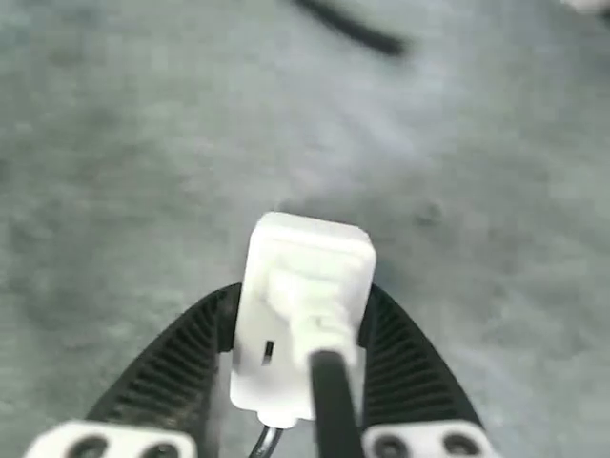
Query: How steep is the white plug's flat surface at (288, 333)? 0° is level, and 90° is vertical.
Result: 5°
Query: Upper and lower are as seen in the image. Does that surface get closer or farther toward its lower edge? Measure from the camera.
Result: farther
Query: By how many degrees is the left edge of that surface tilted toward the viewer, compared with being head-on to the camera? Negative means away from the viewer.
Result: -5
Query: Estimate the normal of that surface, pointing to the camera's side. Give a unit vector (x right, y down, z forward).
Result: [-0.03, 0.26, -0.97]
